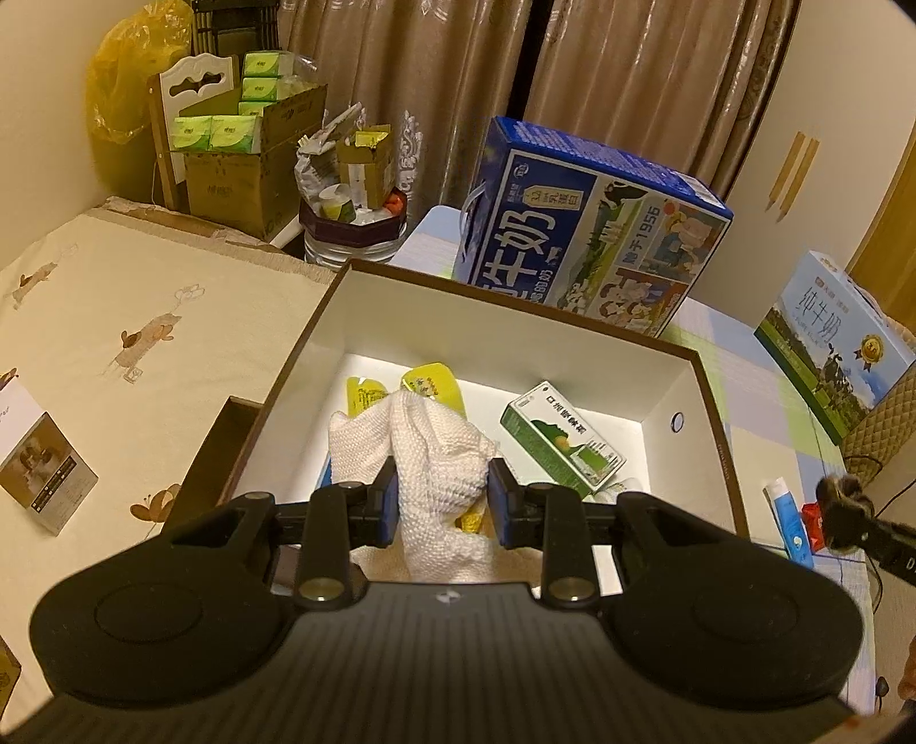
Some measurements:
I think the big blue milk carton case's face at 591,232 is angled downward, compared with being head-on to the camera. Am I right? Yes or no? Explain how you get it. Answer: Normal (right, down, forward): (0.06, 0.76, -0.65)
Result: yes
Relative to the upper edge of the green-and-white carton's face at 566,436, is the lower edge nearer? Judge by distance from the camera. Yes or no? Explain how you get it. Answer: Normal (right, down, forward): (0.20, -0.64, -0.74)
Result: yes
